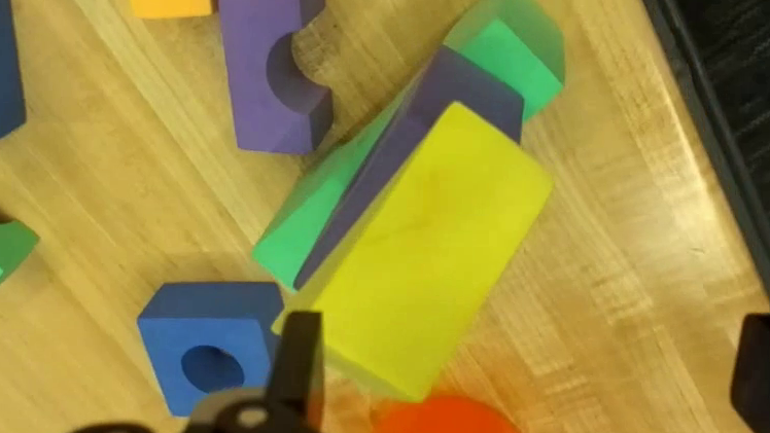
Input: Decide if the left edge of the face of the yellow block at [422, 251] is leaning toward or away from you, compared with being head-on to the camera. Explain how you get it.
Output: Normal (right, down, forward): x=0.21, y=-0.18, z=-0.96
Result: toward me
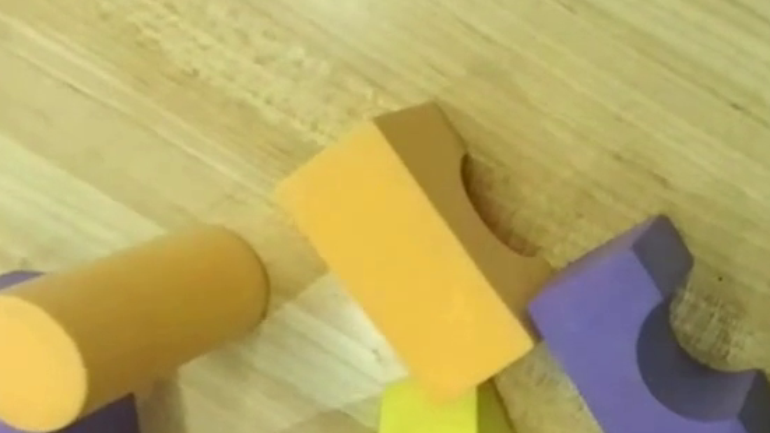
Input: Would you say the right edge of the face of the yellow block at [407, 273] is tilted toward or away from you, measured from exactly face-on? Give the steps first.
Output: Normal (right, down, forward): x=-0.48, y=0.19, z=-0.86
Result: toward me
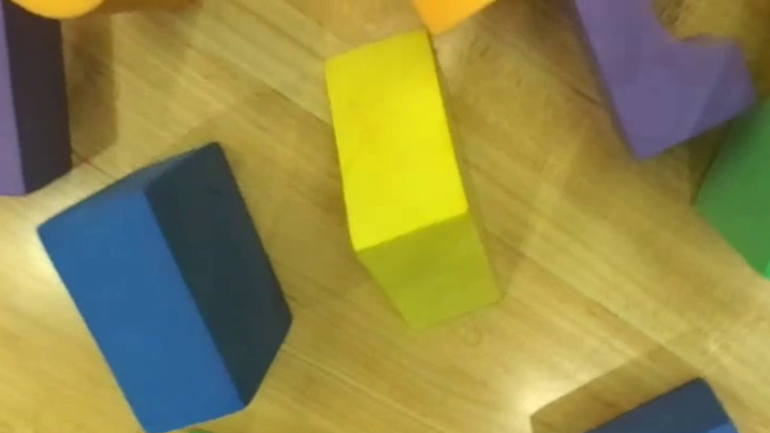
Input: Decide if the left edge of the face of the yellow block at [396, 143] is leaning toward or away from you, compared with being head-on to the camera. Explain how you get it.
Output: Normal (right, down, forward): x=-0.30, y=-0.45, z=-0.84
Result: away from me
